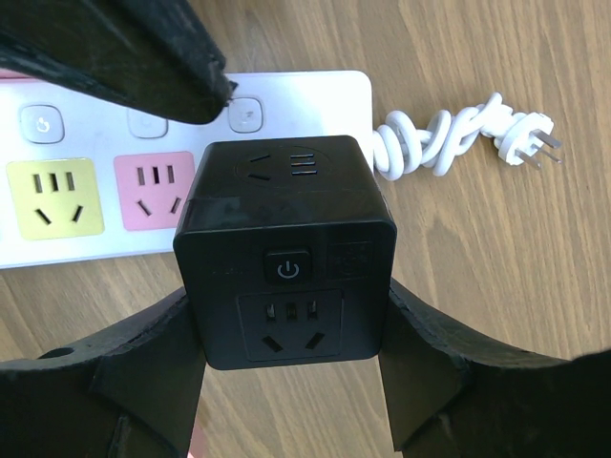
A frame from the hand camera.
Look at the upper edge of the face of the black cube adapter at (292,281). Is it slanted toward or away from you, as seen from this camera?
Toward
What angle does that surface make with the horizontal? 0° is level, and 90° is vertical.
25 deg
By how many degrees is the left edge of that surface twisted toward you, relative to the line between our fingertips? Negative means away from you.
5
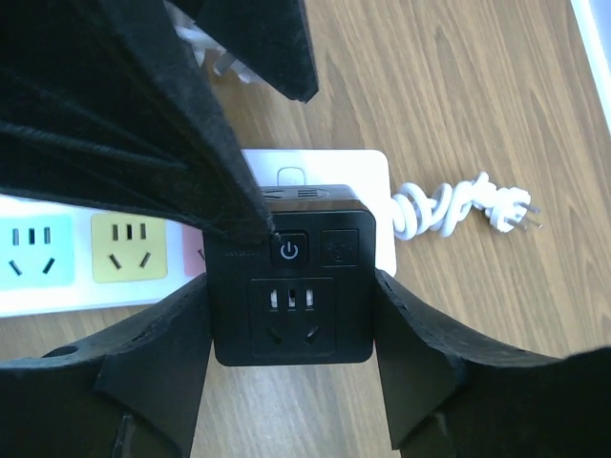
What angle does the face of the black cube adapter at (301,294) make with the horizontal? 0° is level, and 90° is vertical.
23 deg
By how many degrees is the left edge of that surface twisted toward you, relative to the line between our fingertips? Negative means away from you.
2
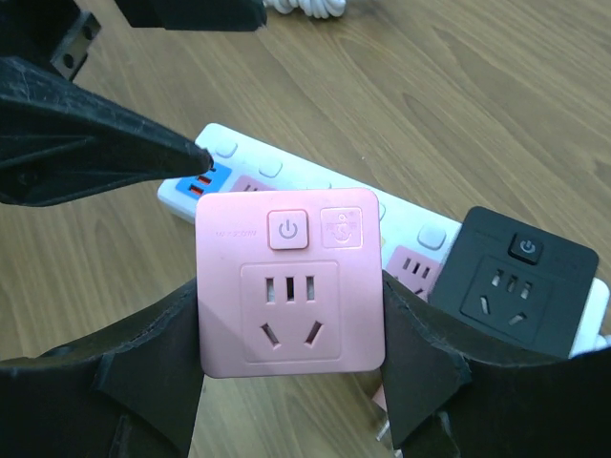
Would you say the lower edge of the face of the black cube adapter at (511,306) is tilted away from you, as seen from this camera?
No
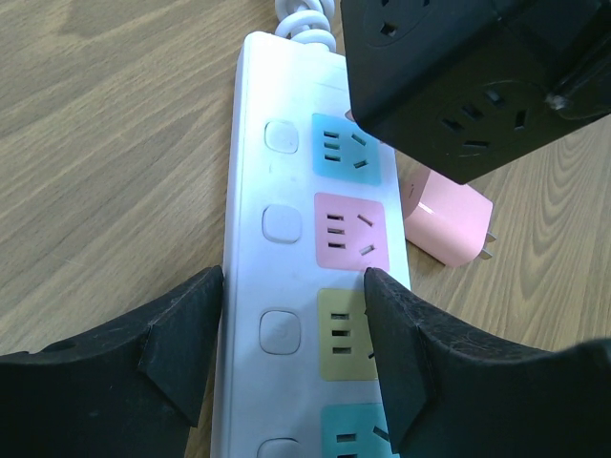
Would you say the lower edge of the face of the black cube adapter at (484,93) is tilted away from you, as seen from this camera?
Yes
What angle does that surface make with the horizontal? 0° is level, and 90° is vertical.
88 deg
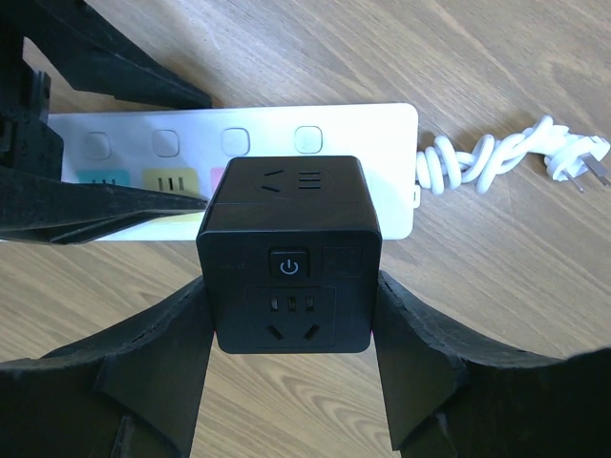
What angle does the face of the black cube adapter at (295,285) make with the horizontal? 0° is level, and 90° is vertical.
14 deg
